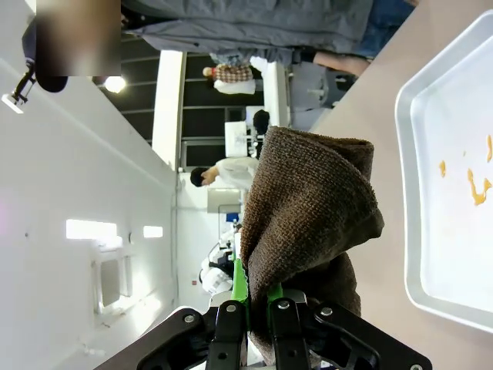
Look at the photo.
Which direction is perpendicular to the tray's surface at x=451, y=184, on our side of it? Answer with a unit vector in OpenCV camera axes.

(-1.00, 0.00, -0.06)

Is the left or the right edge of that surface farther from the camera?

left

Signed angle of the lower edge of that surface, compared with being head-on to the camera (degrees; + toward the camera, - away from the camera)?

0

